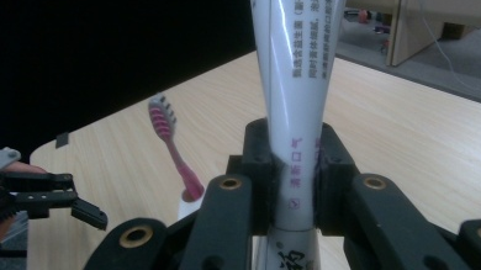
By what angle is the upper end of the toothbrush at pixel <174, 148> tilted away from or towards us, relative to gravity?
0 degrees
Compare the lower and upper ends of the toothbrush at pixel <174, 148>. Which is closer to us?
Upper
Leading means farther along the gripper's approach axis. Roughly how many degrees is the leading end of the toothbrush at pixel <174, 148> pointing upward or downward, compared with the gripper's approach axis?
Down by 69 degrees
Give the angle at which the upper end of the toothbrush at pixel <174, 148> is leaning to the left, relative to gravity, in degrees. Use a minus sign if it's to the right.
0
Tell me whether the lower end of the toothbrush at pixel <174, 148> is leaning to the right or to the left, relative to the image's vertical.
Right
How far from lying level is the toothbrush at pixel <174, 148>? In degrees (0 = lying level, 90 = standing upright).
90 degrees
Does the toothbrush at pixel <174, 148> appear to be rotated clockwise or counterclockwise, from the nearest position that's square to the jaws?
CCW
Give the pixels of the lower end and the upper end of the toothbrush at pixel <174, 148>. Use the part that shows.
<198, 199> and <149, 96>
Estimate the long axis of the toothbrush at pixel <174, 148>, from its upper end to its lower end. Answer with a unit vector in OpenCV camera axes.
[0.19, 0.74, 0.64]
